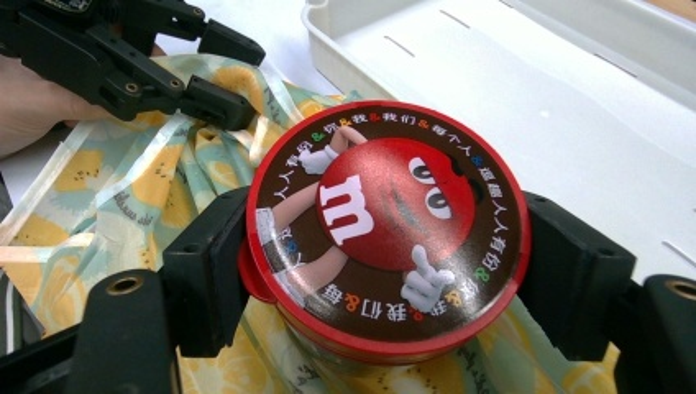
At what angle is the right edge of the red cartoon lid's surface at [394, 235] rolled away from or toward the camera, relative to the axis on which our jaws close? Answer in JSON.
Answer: {"direction": "away", "degrees": 1}
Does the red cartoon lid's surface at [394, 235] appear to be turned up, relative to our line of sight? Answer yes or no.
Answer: yes
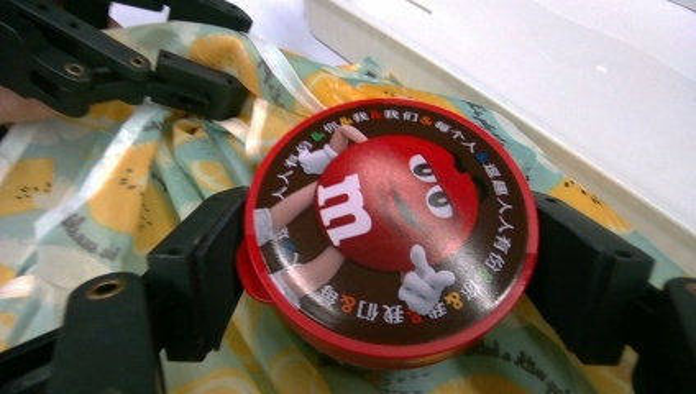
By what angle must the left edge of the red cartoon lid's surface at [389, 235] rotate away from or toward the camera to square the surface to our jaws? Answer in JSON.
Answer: {"turn": "toward", "degrees": 5}
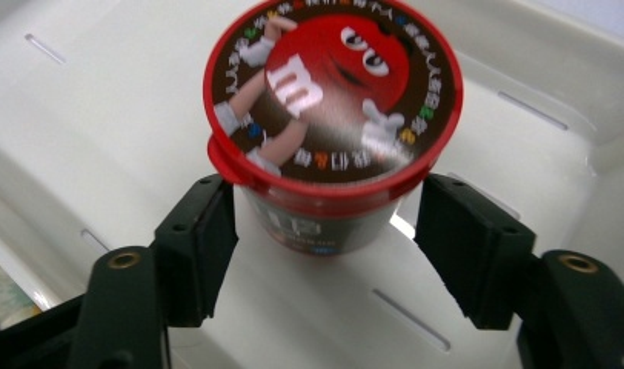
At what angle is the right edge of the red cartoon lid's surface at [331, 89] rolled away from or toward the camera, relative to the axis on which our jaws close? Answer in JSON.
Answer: {"direction": "toward", "degrees": 3}
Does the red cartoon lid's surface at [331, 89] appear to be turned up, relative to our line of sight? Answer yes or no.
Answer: yes
